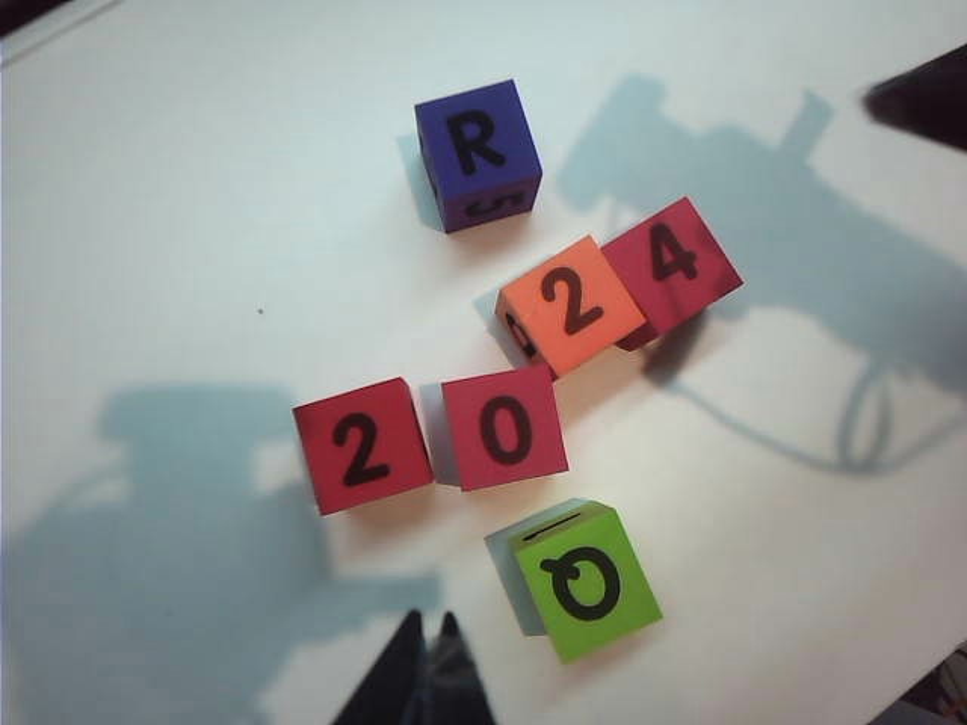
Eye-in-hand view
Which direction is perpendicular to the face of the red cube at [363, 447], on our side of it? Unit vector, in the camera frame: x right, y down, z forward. x=0.04, y=-0.14, z=-0.99
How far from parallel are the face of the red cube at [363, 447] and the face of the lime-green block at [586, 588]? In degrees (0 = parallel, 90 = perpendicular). 1 deg
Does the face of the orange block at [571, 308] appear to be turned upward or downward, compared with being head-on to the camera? upward
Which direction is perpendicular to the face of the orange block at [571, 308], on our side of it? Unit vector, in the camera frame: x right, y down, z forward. x=0.04, y=-0.15, z=-0.99
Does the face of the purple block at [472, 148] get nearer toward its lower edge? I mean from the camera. yes
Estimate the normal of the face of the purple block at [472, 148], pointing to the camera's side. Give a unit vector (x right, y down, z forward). x=0.03, y=-0.13, z=-0.99
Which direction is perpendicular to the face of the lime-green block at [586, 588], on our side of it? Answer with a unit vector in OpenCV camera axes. x=0.04, y=-0.15, z=-0.99
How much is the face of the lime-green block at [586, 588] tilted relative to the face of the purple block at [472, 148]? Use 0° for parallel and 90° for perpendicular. 1 deg
